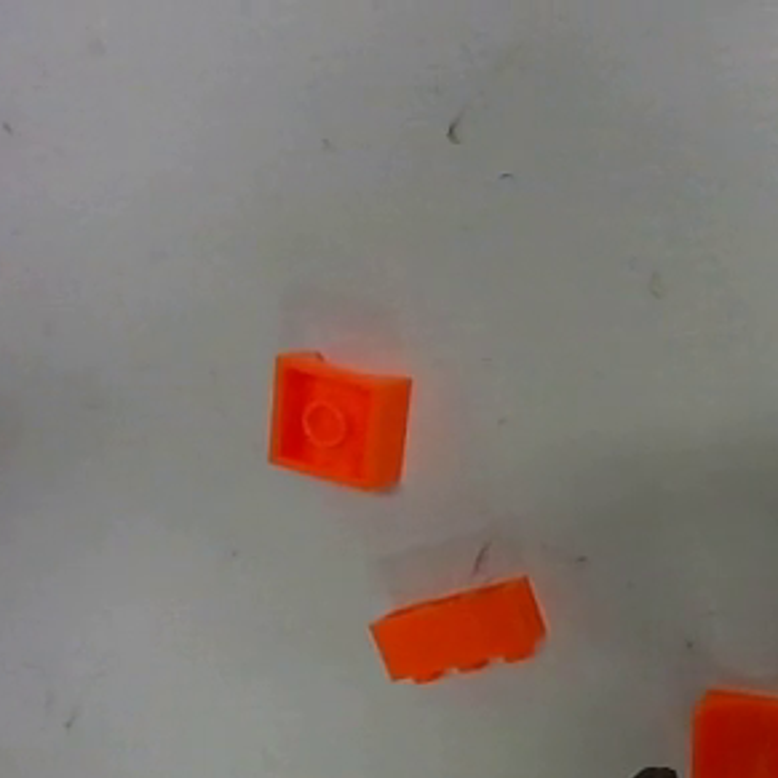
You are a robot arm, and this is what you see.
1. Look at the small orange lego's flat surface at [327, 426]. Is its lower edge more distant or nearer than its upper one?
more distant
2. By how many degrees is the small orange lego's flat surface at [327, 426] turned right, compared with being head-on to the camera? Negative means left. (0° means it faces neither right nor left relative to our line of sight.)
-28
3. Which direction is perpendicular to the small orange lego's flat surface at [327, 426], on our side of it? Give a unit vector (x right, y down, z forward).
[-0.42, 0.09, -0.90]
